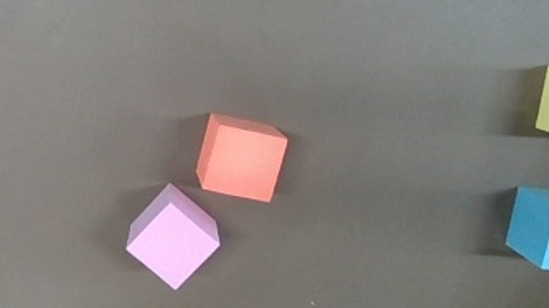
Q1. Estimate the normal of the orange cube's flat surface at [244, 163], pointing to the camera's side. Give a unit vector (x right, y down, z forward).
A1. x=0.21, y=0.25, z=-0.95

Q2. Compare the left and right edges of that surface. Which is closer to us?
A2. Left.

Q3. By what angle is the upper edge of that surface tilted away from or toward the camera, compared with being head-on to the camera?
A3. Toward by 16 degrees.

